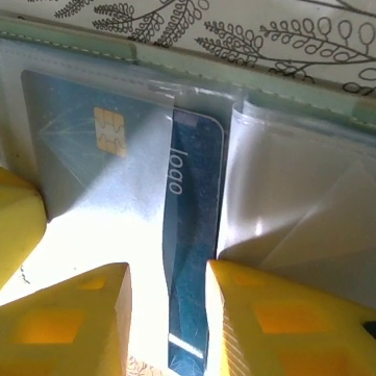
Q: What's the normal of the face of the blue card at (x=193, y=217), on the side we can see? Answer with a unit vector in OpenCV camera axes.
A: (-0.47, 0.53, -0.70)
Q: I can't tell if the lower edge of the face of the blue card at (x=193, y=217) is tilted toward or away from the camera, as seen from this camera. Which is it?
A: Away.
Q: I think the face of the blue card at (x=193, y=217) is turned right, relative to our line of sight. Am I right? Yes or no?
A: No.
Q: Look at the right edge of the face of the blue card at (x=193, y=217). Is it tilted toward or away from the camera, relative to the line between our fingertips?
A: Toward.
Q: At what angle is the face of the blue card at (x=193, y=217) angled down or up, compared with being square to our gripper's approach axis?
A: 4° down.
